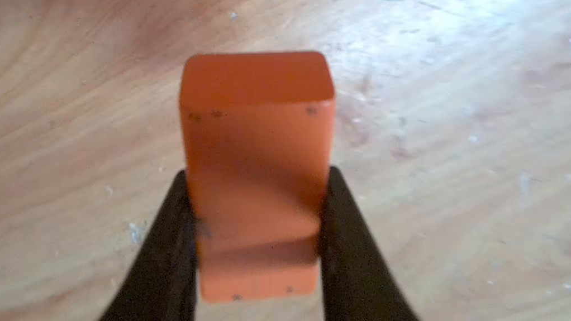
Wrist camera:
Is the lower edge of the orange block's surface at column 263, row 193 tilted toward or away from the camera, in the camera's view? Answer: Away from the camera.
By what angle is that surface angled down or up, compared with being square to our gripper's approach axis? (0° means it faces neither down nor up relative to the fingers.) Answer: 4° up.
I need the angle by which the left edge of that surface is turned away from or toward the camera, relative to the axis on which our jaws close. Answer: 3° toward the camera.
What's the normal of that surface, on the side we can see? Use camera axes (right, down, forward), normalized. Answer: [0.09, 0.74, -0.67]
